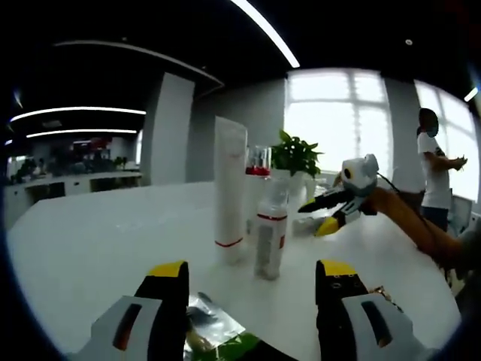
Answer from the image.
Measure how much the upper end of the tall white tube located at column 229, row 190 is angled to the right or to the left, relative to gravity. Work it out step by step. Ends: upper column 233, row 117; lower column 228, row 263
Axis, lower to upper (right, down, forward): x=0.04, y=-1.00, z=-0.04
Up: x=0.05, y=-0.99, z=-0.09
Result: 0 deg
